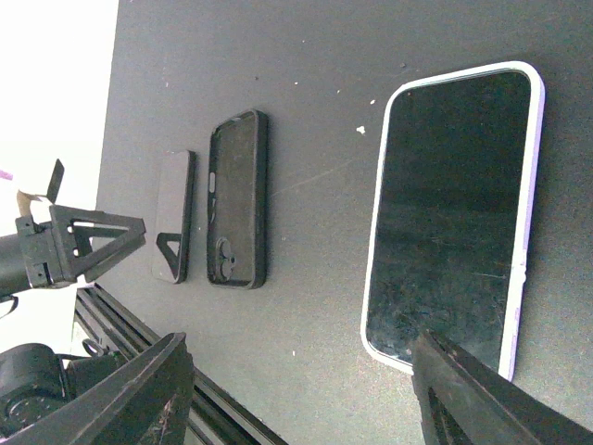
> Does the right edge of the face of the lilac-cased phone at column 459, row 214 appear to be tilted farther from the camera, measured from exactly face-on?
no
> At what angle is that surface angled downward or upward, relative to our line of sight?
5 degrees upward
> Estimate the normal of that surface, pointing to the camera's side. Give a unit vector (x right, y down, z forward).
[-0.72, -0.07, -0.69]
